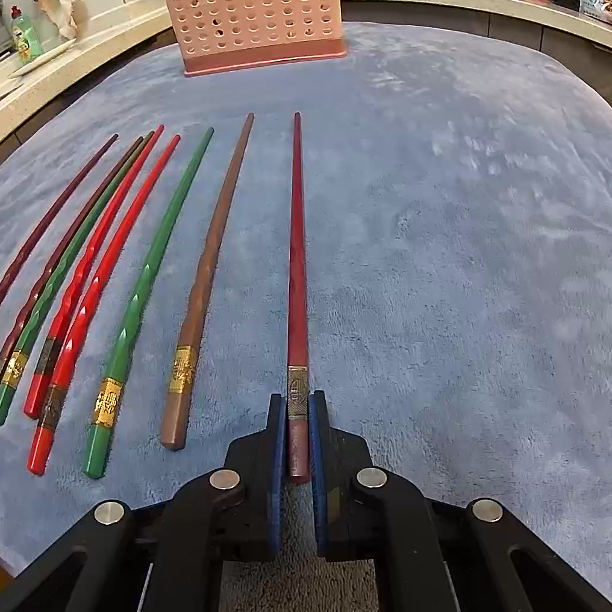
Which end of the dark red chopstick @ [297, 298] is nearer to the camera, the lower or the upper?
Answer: the lower end
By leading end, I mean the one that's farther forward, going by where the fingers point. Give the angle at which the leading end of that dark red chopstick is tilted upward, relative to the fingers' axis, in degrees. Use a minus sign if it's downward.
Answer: 41
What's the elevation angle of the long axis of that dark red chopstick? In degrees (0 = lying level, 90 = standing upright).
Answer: 0°
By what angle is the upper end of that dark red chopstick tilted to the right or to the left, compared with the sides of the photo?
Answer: 0°
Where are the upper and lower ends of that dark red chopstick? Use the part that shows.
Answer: [297, 113] and [297, 484]
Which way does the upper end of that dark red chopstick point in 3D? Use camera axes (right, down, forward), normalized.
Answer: (-0.01, -0.81, 0.59)
